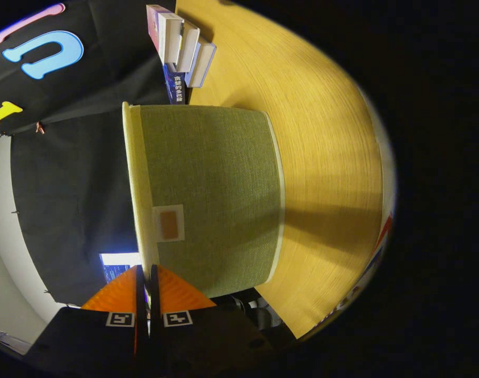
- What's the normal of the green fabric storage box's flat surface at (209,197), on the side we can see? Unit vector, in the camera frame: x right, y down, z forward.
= (0.54, 0.04, -0.84)
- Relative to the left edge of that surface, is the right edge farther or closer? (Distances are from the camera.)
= Farther.
